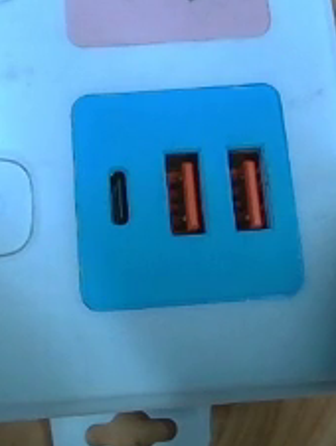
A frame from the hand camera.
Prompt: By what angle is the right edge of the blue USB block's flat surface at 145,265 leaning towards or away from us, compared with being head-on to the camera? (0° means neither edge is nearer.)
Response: 3° away.

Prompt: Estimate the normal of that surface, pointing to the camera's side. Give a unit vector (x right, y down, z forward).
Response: x=0.07, y=-0.16, z=-0.98

